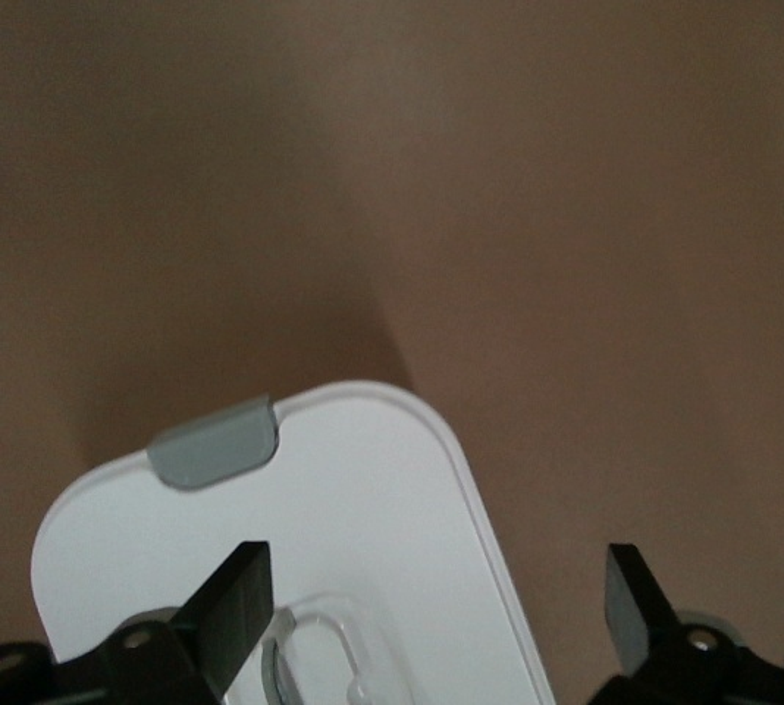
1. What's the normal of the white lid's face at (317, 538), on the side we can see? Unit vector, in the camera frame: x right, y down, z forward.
(-0.06, 0.02, -1.00)
